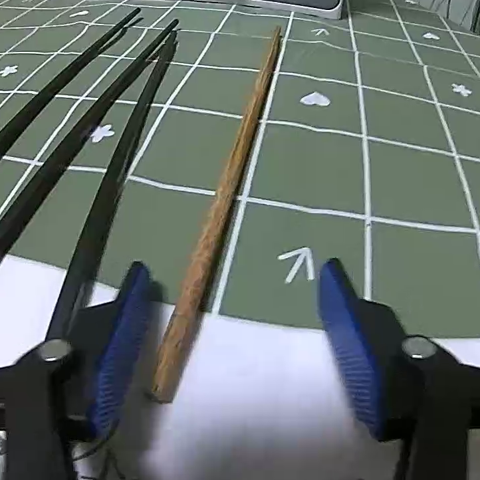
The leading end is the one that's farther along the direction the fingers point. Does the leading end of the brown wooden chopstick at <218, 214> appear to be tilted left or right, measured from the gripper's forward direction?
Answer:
Right.
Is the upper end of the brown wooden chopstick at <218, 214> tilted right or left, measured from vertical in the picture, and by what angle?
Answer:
Right by 18 degrees.
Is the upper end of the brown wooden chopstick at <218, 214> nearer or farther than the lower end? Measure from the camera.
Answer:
Farther.
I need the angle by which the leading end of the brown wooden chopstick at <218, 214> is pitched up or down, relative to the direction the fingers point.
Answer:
Up by 28 degrees.
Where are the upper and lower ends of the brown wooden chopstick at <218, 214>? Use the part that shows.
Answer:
<280, 27> and <156, 400>
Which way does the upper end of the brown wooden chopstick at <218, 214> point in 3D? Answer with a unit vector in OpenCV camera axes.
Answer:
(0.21, -0.77, 0.60)
